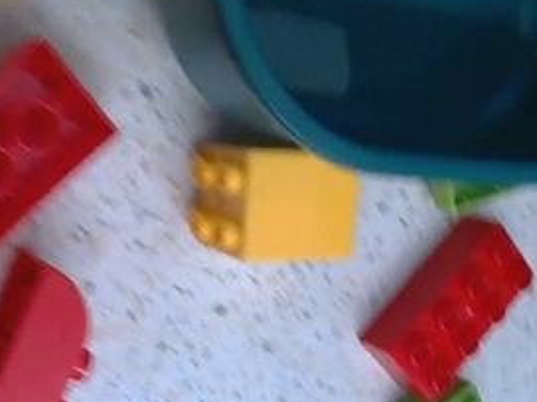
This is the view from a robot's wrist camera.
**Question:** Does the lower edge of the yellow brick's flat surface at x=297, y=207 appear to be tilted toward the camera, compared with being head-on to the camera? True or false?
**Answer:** False.

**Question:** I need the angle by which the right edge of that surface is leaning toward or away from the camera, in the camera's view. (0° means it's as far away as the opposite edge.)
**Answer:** 32 degrees away from the camera.

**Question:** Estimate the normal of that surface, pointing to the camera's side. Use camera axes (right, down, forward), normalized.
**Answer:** x=0.49, y=0.12, z=-0.86

